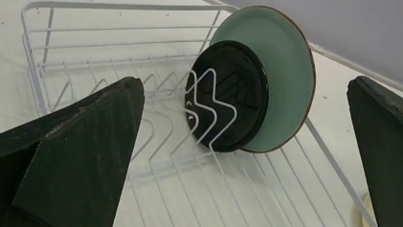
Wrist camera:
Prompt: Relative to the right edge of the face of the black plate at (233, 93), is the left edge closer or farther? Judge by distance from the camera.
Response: farther

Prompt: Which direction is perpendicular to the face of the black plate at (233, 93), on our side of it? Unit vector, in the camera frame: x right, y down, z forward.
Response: [-0.71, 0.01, -0.70]

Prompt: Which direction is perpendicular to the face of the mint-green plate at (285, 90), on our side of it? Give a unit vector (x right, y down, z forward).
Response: [-0.65, 0.08, -0.76]

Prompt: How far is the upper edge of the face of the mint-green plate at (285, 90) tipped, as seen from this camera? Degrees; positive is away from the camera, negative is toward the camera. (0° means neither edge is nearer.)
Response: -3

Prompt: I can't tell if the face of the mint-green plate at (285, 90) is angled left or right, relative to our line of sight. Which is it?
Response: left

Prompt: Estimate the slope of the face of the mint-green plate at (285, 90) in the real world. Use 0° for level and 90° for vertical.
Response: 74°

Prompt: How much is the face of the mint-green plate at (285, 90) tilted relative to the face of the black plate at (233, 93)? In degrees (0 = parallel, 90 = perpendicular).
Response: 6°

